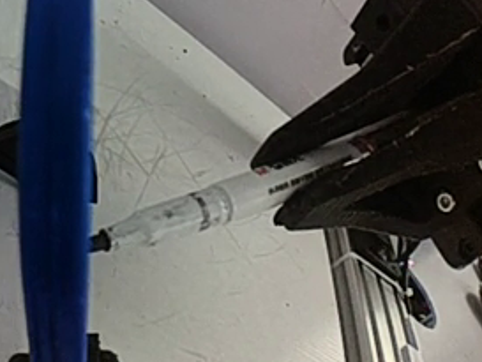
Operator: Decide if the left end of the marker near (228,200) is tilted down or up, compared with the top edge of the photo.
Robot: Down.
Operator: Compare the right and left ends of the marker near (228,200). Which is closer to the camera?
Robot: Left.
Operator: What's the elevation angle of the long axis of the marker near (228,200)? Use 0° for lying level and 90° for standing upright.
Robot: 28 deg.
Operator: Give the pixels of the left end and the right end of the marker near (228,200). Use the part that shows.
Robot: (90,249) and (364,145)
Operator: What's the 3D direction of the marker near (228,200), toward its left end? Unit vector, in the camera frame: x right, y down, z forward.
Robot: (-0.77, 0.27, -0.58)
